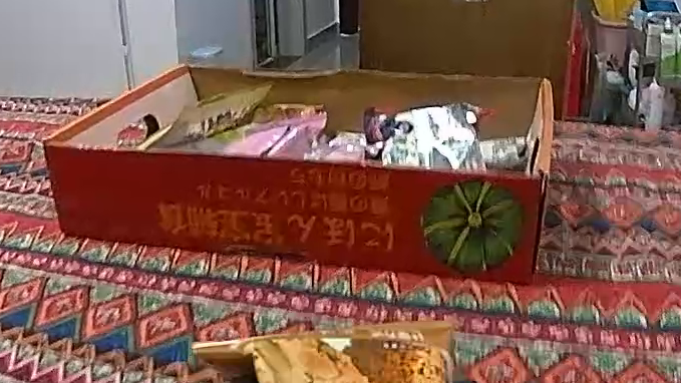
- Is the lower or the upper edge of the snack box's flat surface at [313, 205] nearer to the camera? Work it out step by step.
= Normal (right, down, forward): [-0.25, 0.41, -0.87]
Result: The upper edge.
